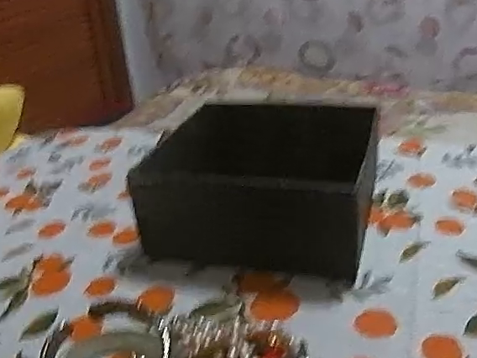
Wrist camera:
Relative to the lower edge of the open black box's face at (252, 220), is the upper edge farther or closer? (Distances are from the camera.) Closer
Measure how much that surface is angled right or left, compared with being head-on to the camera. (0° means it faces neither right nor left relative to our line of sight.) 20 deg left
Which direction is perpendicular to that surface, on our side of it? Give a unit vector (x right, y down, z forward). (-0.31, 0.48, -0.83)
